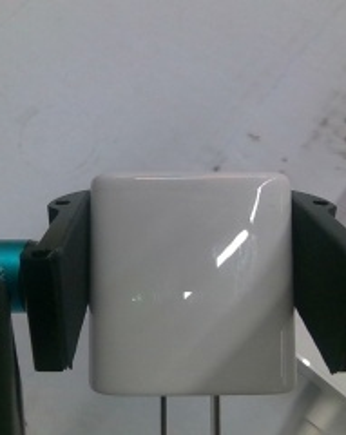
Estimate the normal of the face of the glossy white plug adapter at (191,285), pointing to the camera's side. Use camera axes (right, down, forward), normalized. x=0.01, y=-0.13, z=-0.99
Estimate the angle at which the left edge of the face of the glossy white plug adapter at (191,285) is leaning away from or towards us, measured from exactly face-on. Towards us by 3 degrees.
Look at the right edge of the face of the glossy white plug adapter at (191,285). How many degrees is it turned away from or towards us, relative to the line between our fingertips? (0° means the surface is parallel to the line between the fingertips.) Towards us by 2 degrees.
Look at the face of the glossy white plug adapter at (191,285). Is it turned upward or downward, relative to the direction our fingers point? Upward.
